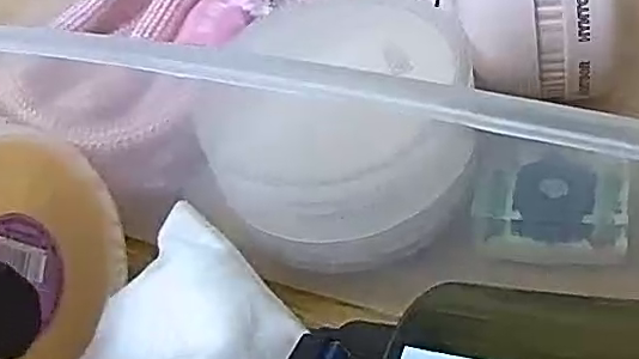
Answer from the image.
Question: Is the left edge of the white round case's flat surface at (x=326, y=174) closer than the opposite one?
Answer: No.

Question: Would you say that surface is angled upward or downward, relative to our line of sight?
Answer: Down.

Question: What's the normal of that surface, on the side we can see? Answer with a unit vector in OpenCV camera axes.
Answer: [-0.43, 0.78, -0.46]

